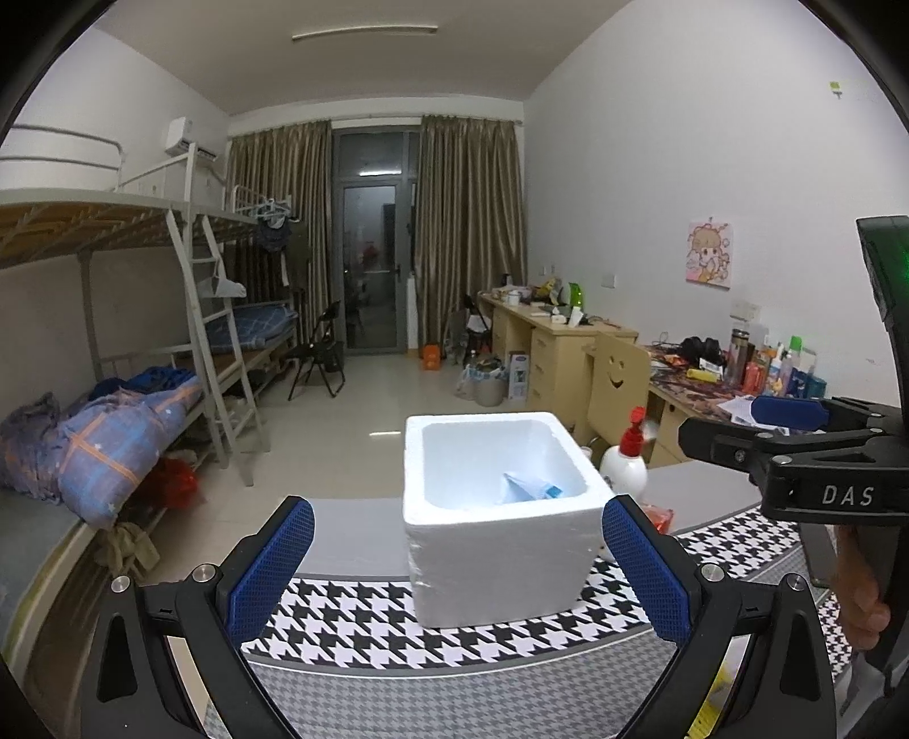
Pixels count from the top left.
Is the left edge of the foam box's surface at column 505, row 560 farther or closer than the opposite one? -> closer
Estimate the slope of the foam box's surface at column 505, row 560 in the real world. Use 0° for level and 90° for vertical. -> 89 degrees
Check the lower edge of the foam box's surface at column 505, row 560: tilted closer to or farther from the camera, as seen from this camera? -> farther from the camera
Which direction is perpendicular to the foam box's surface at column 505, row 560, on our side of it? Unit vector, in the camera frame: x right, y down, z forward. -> (0.10, 0.32, -0.94)
